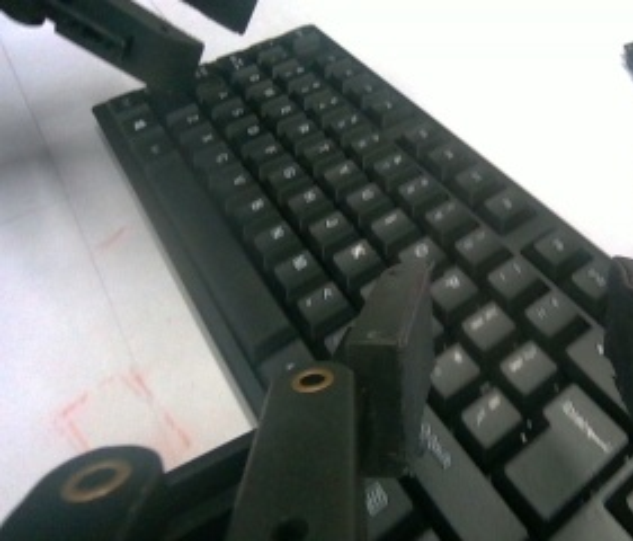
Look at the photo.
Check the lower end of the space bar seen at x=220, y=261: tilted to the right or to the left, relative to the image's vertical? Right
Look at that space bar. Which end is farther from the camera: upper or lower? Upper
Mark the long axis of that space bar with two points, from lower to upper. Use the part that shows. x=277, y=351 and x=157, y=161
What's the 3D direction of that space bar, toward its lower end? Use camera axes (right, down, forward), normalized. (0.45, 0.60, -0.66)
